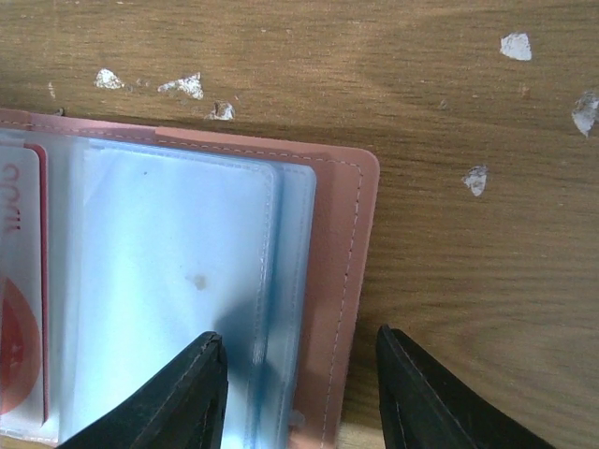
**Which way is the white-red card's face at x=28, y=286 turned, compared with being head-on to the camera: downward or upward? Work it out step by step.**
Normal (right, down, forward): [-0.01, 0.15, -0.99]
Result: downward

